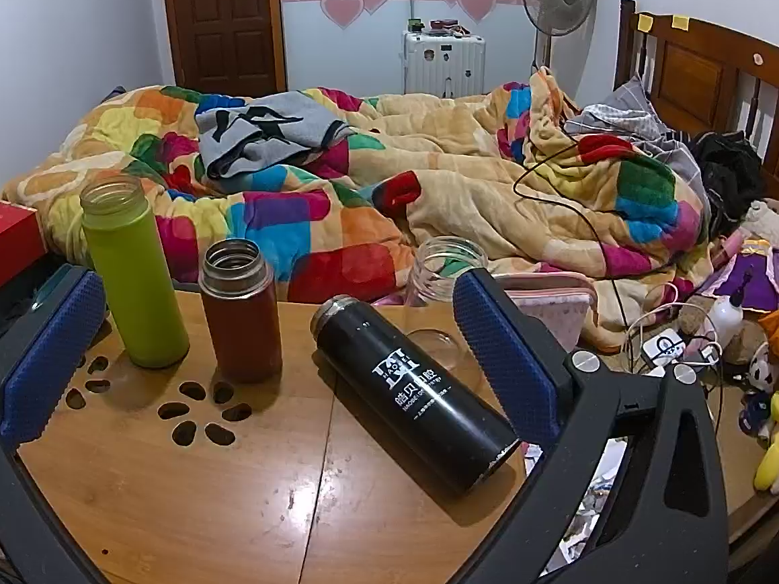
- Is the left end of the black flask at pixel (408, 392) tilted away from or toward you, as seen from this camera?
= away
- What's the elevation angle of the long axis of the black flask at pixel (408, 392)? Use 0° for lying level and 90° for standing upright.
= 1°
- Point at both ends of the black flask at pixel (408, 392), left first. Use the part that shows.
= (320, 308) and (497, 470)
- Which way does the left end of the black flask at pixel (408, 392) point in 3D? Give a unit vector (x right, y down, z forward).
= x=-0.66, y=-0.51, z=0.55
